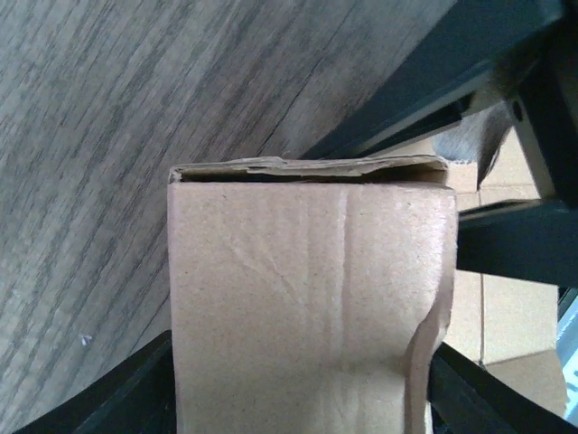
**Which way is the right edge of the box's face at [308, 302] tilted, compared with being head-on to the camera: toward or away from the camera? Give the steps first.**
Normal (right, down, forward): (0.11, 0.12, -0.99)
Result: Away

